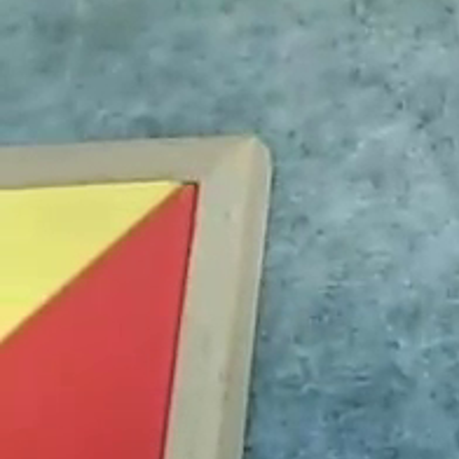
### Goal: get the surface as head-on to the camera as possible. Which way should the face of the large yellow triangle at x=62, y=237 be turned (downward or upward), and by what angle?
turn it downward by 24°

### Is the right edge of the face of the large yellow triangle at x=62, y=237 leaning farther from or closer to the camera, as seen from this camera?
closer to the camera

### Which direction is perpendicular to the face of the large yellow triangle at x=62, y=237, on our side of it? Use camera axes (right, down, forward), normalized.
x=-0.41, y=-0.36, z=-0.84

